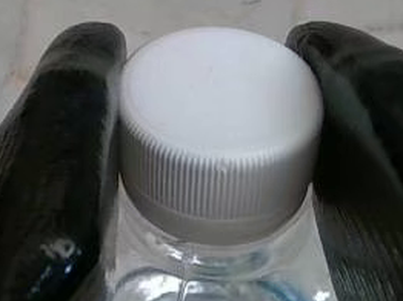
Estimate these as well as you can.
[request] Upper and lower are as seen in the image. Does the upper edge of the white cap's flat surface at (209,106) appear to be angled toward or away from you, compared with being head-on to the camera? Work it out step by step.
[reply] Normal (right, down, forward): (0.08, -0.67, -0.74)
Result: away
